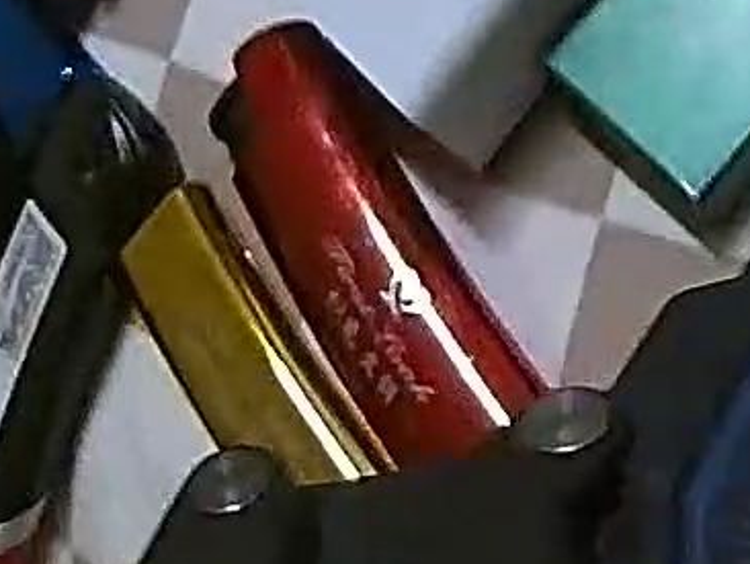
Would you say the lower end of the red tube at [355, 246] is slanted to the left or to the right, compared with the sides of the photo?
to the right
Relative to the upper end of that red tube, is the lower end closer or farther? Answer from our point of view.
closer
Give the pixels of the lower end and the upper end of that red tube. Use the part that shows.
[477, 444] and [251, 37]
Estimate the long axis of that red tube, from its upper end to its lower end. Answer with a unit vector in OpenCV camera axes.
(0.46, 0.77, -0.44)
